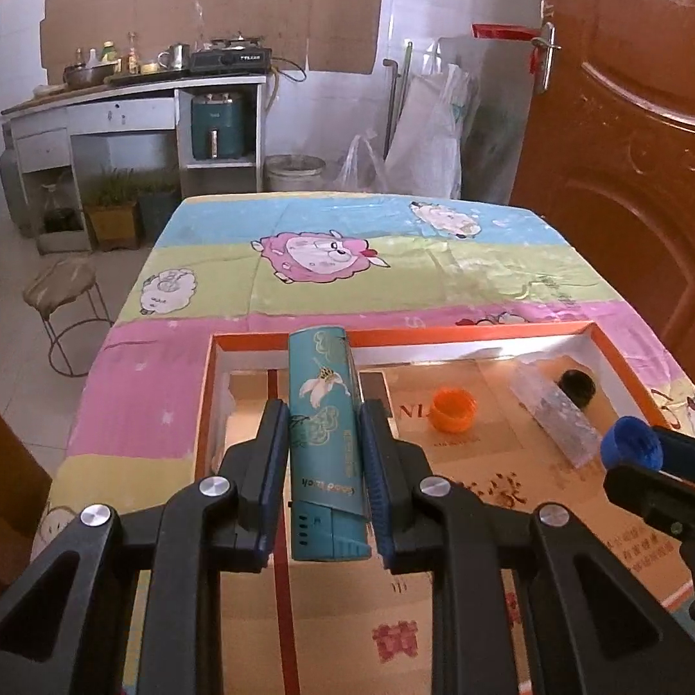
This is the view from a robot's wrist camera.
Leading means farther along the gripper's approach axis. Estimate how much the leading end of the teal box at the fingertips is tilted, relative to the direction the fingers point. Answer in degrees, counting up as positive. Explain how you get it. Ends: upper [321, 326]; lower [330, 561]
Axis, lower to upper (right, down, forward): (-0.07, -0.86, 0.51)
Fingers: (-0.06, -0.36, 0.93)
Result: 38
